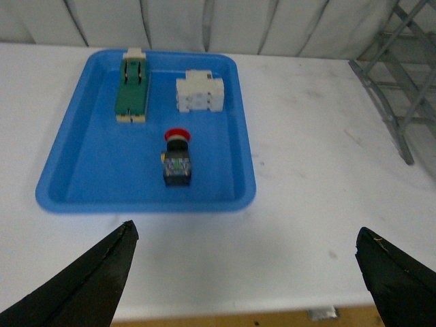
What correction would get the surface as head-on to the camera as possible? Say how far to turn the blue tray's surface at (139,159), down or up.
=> Turn it 37 deg down
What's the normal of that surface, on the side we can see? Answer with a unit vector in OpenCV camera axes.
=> [0.09, -0.58, -0.81]
